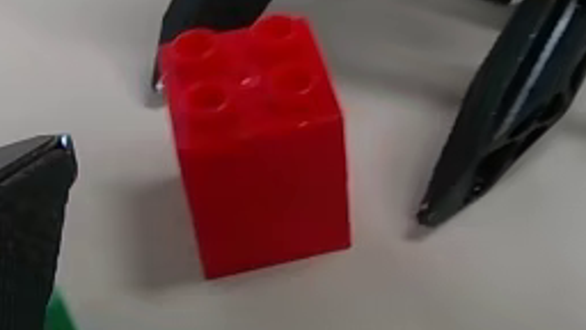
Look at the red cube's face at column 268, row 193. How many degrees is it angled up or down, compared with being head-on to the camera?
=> 49° down
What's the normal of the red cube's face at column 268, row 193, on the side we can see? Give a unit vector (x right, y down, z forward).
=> x=0.22, y=0.71, z=-0.66
